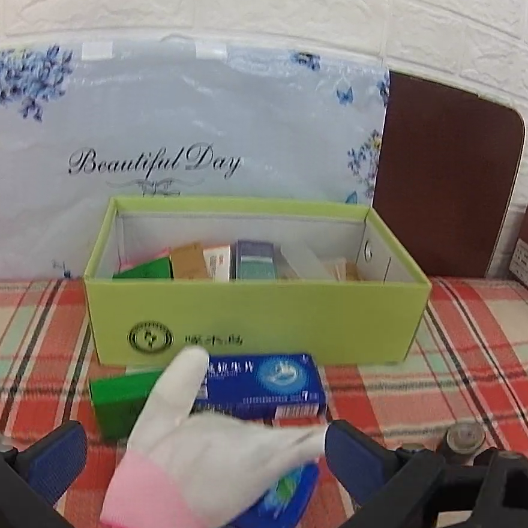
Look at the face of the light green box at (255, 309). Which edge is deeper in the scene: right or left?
The right edge.

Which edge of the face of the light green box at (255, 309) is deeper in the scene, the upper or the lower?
The lower edge.

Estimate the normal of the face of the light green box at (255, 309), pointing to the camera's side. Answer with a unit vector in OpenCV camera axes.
(0.14, 0.54, -0.83)

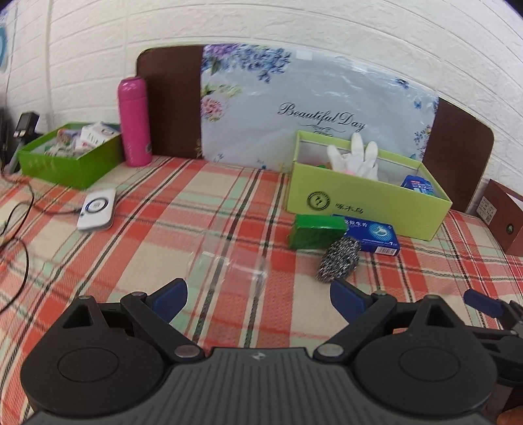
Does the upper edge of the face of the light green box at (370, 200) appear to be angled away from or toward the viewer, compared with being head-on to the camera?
Toward the viewer.

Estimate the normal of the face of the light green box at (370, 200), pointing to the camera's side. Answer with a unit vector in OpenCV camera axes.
(-0.18, 0.61, -0.78)

